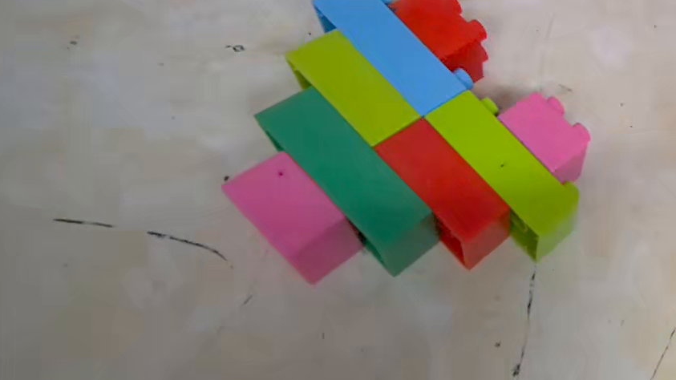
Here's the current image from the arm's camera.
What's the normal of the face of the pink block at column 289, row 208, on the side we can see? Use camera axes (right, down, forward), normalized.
x=-0.21, y=-0.39, z=-0.90

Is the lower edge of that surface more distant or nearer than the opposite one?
Nearer

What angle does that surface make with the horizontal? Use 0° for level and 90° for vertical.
1°

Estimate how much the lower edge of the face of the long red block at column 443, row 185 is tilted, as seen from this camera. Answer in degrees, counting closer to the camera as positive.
23

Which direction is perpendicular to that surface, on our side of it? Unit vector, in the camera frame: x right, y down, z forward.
x=-0.21, y=-0.39, z=-0.90

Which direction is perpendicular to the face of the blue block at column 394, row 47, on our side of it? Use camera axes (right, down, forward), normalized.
x=-0.22, y=-0.39, z=-0.89

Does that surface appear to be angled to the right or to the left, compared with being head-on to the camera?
Left

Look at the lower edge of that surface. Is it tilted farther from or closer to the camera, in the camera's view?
Closer

